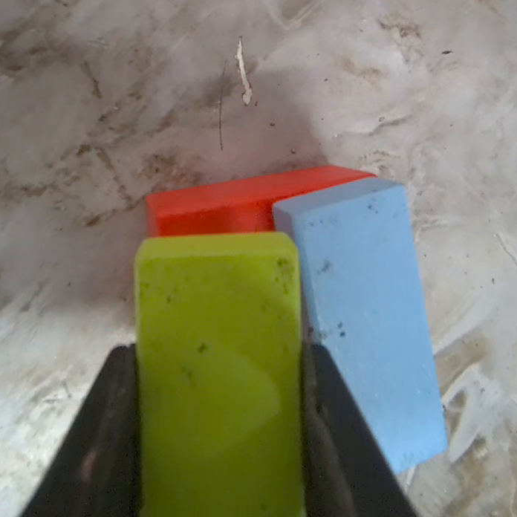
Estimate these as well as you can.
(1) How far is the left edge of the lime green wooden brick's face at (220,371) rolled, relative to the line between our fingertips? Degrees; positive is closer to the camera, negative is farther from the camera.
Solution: -3
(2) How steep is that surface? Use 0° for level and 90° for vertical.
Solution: 18°
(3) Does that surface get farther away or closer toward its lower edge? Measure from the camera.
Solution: farther away
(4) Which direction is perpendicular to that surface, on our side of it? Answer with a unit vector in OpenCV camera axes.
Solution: [0.01, 0.14, -0.99]
